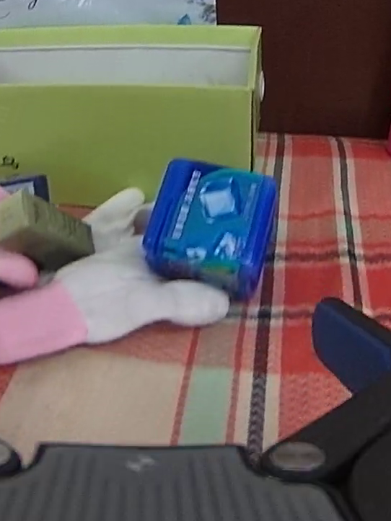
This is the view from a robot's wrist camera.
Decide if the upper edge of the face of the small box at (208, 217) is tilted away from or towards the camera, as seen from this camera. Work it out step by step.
Normal (right, down, forward): x=-0.07, y=-0.33, z=-0.94
Result: Away from the camera

